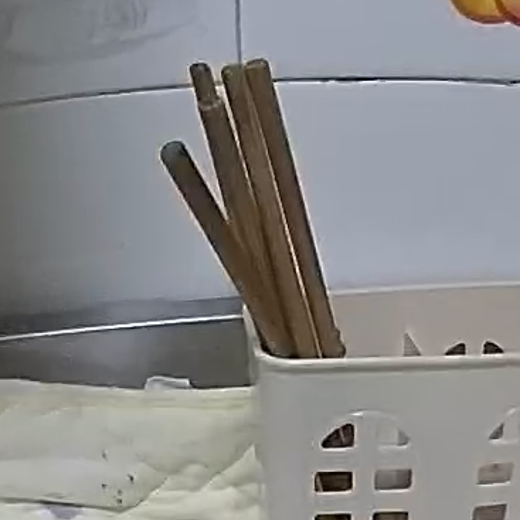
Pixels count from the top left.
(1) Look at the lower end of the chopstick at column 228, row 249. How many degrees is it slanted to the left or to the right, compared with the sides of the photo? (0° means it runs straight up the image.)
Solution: 29 degrees right
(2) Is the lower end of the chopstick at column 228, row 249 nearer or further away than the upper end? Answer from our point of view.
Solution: further away
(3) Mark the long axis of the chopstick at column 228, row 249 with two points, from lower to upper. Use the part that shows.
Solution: column 287, row 355 and column 168, row 144
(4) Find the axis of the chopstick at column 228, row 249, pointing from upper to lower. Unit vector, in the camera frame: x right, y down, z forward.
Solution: (0.38, 0.72, 0.59)
